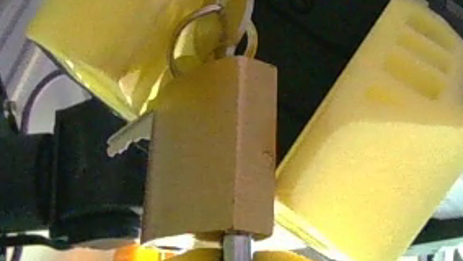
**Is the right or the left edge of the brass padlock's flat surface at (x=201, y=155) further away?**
Left.

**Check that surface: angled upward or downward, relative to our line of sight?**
Up.

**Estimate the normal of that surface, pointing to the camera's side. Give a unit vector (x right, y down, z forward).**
(-0.70, -0.28, -0.66)

